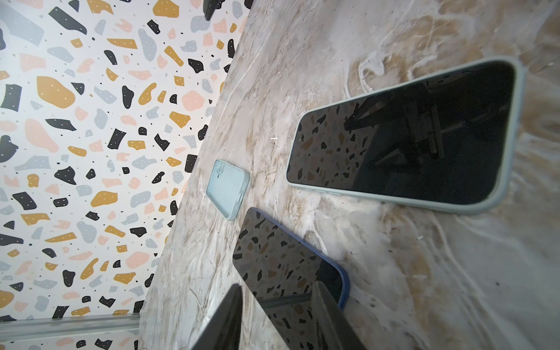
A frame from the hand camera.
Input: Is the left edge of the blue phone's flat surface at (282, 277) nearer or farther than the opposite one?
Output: farther
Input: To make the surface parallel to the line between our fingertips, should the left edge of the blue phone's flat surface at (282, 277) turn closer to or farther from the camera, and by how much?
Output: turn it 49 degrees closer to the camera
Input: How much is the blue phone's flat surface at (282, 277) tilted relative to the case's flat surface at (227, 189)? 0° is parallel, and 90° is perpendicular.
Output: 2 degrees
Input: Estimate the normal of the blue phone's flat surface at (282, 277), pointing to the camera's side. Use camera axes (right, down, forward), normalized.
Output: (-0.75, -0.29, -0.59)
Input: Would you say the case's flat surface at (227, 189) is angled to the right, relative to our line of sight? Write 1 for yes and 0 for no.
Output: 0
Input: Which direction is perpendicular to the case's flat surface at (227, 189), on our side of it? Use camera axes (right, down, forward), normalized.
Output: (-0.77, -0.26, -0.59)
